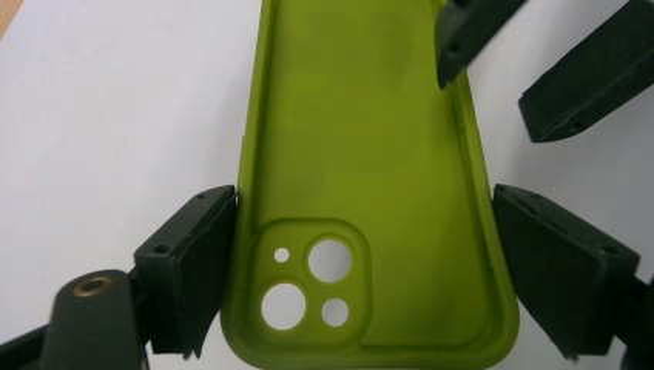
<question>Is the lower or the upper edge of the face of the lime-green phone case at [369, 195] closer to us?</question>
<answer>the lower edge</answer>
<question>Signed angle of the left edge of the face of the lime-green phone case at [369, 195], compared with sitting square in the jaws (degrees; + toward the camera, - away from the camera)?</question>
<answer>-1</answer>
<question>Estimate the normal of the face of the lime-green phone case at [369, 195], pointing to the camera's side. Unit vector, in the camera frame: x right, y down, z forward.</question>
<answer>[-0.02, -0.40, -0.92]</answer>
